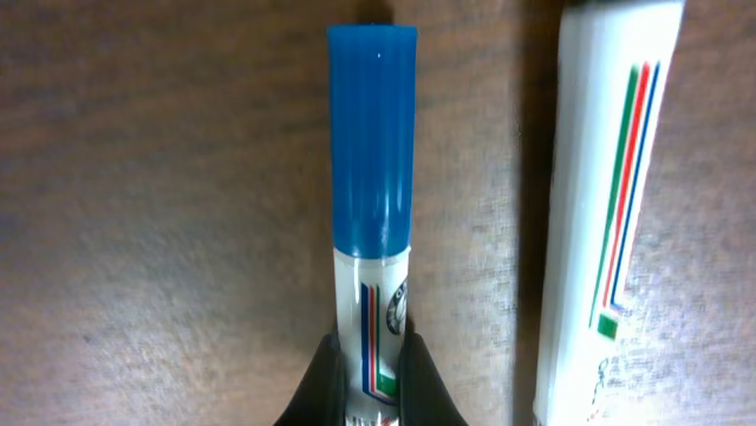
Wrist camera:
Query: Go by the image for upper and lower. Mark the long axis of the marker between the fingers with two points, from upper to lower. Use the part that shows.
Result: (377, 25) and (368, 425)
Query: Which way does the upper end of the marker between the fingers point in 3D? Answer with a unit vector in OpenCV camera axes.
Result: x=0.02, y=-0.93, z=-0.36
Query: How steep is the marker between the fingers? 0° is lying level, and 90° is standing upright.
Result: 4°.
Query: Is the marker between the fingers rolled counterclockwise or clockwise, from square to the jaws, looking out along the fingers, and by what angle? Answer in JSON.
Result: {"direction": "CW", "degrees": 1}
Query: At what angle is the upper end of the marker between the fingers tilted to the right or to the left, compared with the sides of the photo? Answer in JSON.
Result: {"direction": "right", "degrees": 1}
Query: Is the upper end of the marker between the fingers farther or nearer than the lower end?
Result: Nearer.
